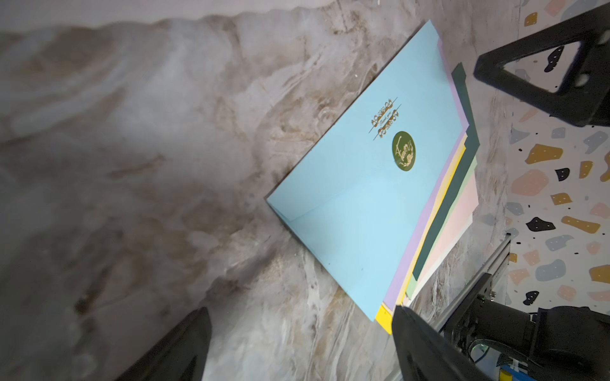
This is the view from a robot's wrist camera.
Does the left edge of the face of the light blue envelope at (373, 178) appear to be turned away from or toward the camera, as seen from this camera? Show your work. Normal (right, down, forward): [0.60, 0.03, -0.80]
Result: toward the camera
